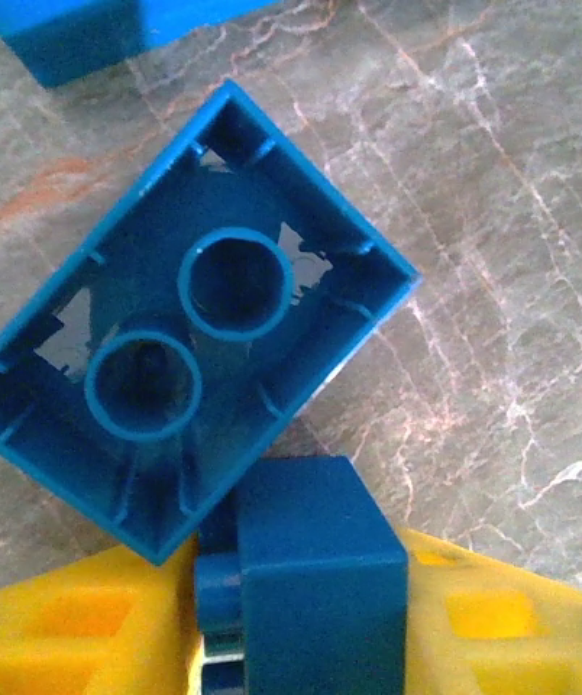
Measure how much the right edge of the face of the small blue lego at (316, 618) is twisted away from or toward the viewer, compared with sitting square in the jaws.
8 degrees away from the viewer
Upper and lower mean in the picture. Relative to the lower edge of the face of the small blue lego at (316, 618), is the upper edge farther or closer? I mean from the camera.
Closer
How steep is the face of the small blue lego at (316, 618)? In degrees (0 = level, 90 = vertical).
5 degrees
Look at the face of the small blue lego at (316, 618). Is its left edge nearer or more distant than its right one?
Nearer
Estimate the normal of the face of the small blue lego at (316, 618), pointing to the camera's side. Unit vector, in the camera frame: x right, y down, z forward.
x=0.12, y=0.15, z=-0.98
